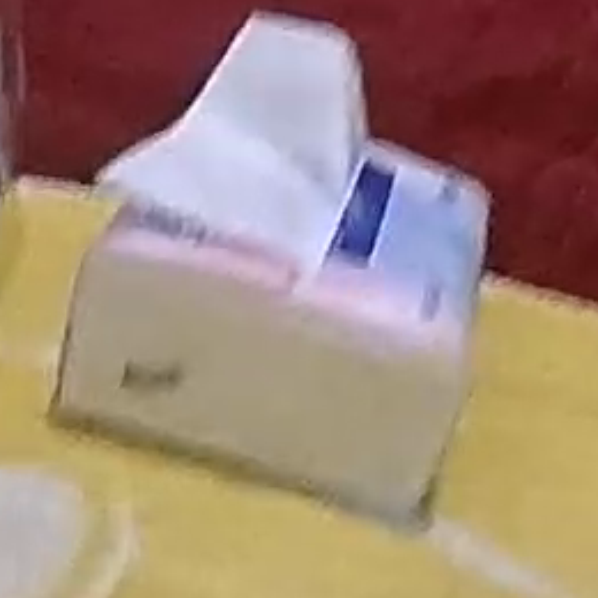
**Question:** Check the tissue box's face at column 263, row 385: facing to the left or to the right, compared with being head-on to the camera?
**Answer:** to the left

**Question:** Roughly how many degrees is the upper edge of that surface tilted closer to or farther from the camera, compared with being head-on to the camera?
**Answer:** 19 degrees closer to the camera

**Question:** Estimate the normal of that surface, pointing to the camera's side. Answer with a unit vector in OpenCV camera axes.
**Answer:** [-0.13, 0.26, -0.96]

